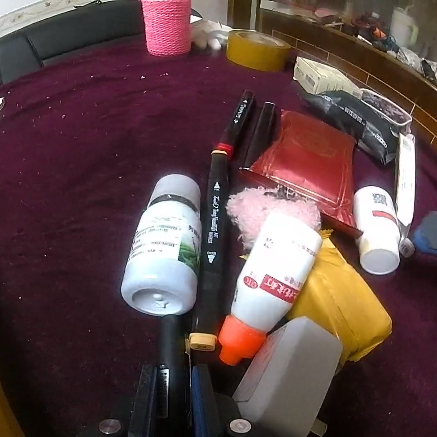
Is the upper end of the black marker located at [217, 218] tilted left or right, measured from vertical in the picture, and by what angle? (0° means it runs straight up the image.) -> 8° right.
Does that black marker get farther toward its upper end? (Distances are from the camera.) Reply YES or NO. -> YES
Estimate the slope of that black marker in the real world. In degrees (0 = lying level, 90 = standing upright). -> 1°.
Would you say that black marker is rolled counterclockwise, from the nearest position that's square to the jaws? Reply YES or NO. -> NO
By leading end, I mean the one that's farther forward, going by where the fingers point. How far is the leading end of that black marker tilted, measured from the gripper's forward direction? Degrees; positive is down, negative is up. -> -51
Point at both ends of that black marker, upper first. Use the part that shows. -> [233, 88] and [195, 349]
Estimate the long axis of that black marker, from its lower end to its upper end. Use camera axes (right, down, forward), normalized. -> x=0.11, y=-0.72, z=0.69
